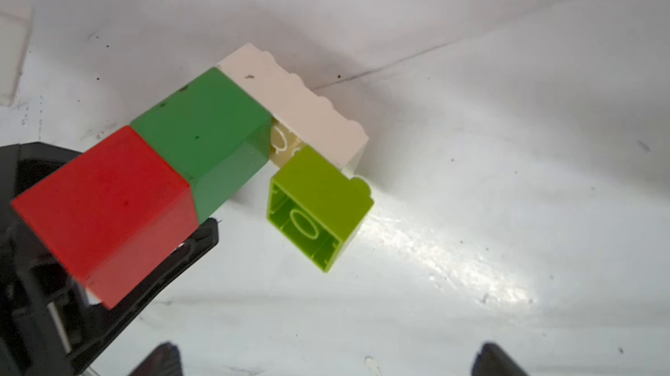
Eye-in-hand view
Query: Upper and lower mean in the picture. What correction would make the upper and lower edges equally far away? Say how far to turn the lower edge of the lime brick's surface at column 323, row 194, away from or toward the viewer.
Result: turn it away from the viewer by 21°
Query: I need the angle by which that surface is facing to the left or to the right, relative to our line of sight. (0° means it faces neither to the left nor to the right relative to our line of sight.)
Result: to the right by 9°
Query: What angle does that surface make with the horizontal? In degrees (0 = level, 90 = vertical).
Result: 56°
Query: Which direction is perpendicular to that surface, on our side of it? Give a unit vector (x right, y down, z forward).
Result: x=0.18, y=-0.37, z=-0.91
